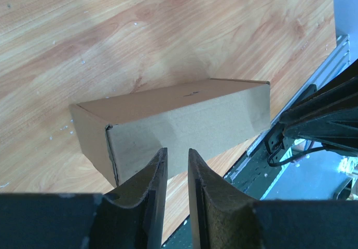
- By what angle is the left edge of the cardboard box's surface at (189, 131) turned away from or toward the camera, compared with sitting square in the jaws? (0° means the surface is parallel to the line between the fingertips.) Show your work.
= Normal (right, down, forward): x=0.60, y=0.11, z=-0.79
Line between the fingertips: x=1.00, y=0.01, z=0.01
Result: Toward by 36°
